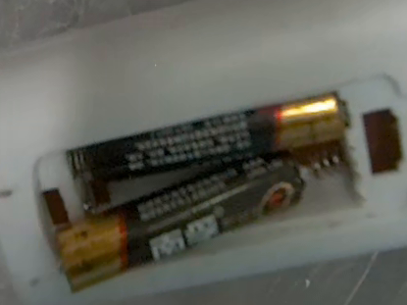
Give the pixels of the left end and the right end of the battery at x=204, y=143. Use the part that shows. x=69, y=167 and x=347, y=117
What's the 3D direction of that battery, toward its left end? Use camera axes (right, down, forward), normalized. [-0.98, 0.18, 0.05]
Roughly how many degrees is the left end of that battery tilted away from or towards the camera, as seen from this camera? 3 degrees away
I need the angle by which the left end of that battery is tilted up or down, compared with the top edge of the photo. 10 degrees down
